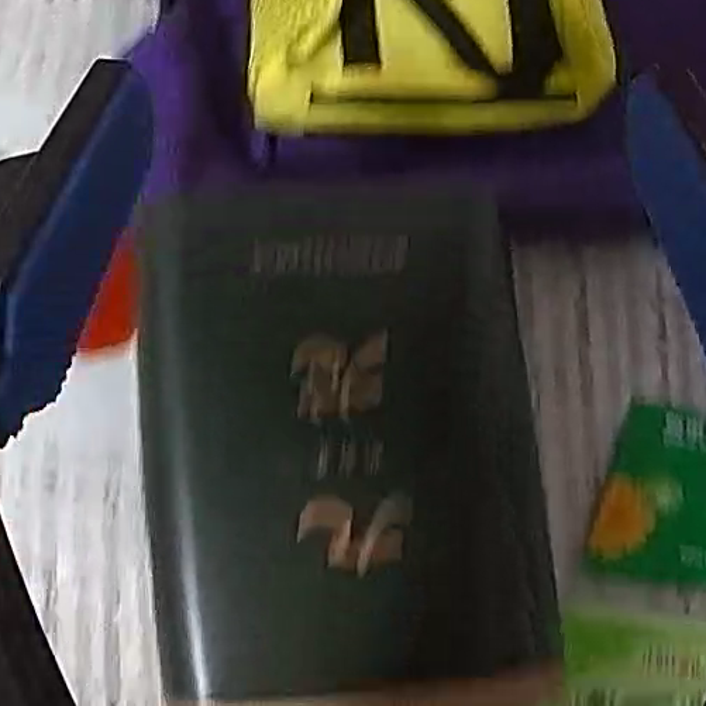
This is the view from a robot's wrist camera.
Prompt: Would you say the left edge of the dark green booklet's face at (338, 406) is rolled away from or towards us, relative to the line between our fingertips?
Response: Towards.

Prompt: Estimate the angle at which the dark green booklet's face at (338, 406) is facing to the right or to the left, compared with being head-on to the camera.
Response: 6 degrees right.

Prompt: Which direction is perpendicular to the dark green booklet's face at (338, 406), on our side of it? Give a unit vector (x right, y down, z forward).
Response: [0.12, -0.08, -0.99]

